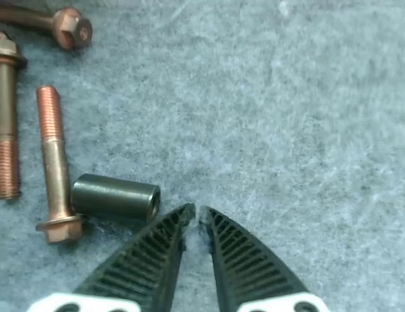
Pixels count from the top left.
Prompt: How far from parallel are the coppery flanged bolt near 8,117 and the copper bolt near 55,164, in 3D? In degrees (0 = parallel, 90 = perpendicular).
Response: 15°.

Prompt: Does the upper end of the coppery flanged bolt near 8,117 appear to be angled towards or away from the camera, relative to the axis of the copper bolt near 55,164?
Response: Towards the camera.

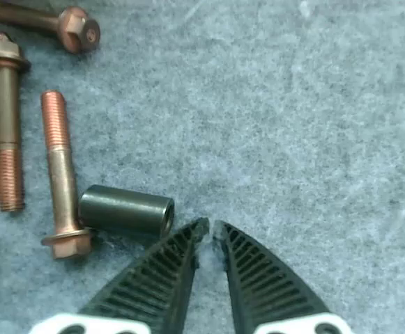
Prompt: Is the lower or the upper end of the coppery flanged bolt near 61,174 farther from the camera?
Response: The upper end.

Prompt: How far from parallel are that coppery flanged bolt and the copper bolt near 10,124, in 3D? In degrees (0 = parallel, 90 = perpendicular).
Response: 14°.

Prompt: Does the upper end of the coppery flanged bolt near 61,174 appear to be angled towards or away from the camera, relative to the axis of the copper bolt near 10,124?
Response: Away from the camera.

